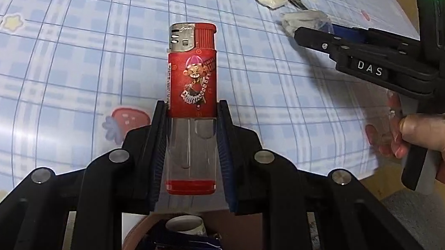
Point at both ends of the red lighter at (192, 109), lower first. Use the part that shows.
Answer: (190, 194) and (192, 22)
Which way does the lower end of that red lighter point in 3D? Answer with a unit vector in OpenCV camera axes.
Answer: (0.00, 1.00, 0.07)
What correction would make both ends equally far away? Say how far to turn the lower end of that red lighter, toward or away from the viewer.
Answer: turn it 1° toward the viewer
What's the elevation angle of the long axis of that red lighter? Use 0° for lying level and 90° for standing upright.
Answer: 24°
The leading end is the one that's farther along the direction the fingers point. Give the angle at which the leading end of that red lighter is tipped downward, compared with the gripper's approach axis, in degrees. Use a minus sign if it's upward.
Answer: -60
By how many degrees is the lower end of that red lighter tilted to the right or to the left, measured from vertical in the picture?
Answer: 1° left
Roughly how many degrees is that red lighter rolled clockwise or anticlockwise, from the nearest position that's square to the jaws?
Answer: 1° clockwise
